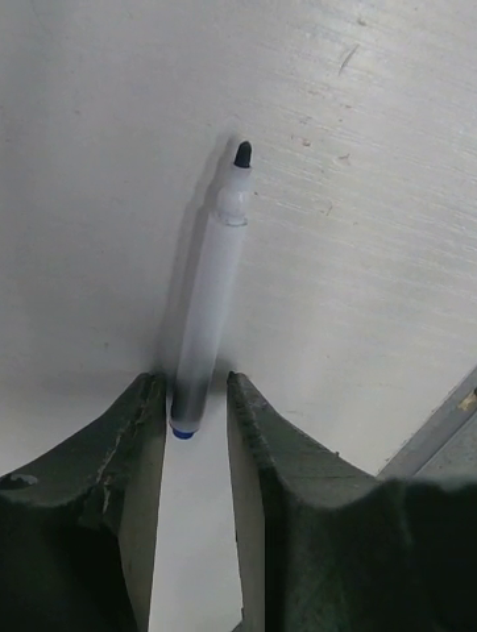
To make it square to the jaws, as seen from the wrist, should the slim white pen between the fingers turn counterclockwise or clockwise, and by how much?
Turn it 10 degrees counterclockwise
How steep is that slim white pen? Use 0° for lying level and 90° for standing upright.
1 degree
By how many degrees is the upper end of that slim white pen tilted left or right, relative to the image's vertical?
13 degrees right
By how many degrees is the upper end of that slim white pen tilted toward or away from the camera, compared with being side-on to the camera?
35 degrees toward the camera
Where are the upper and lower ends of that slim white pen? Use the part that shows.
(245, 141) and (179, 438)
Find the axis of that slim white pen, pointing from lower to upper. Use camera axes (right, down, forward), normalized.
x=0.21, y=-0.81, z=-0.55
